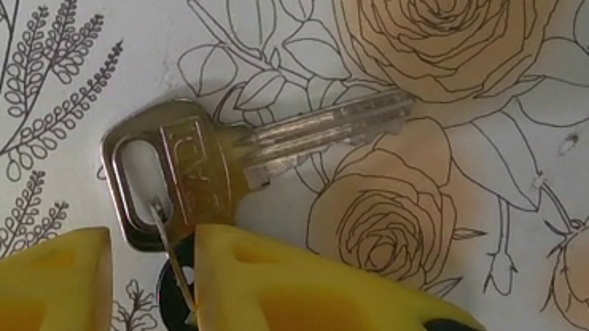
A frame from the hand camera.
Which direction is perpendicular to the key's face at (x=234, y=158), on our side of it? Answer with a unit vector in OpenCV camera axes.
x=0.30, y=0.24, z=-0.93
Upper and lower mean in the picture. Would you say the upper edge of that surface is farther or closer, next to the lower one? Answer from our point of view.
closer
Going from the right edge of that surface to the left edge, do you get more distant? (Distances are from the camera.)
no
